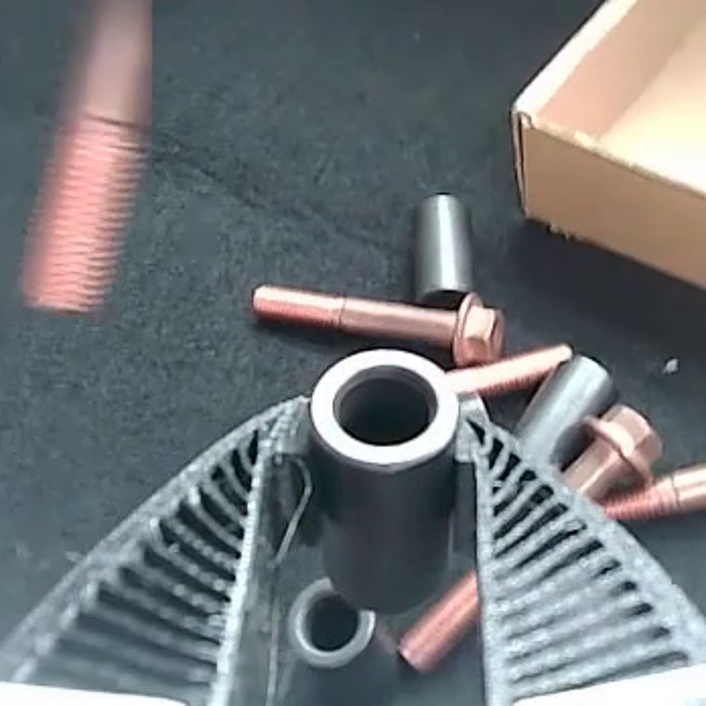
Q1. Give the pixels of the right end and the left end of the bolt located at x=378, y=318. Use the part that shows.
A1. x=503, y=336 and x=253, y=301

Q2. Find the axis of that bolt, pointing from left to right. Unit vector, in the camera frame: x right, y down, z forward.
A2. x=0.89, y=0.14, z=-0.43

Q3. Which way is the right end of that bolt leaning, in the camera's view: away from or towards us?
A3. towards

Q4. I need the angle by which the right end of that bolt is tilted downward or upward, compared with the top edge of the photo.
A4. 8 degrees down

